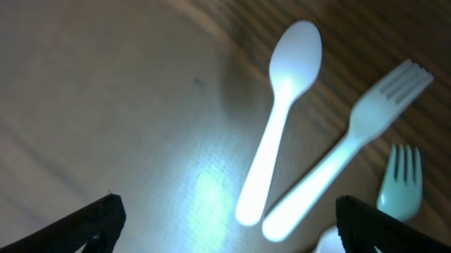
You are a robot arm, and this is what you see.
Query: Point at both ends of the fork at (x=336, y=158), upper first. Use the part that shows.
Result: (x=417, y=63) and (x=267, y=238)
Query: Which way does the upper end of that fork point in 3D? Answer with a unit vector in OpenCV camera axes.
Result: [0.54, -0.80, -0.25]
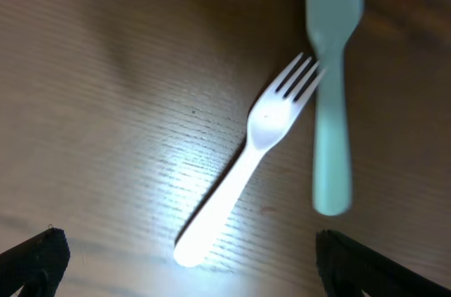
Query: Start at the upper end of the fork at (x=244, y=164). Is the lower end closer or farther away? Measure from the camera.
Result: Farther away
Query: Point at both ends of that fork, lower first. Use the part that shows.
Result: (x=181, y=266) and (x=309, y=57)
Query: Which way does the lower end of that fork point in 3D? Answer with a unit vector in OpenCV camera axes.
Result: [-0.47, 0.84, 0.28]
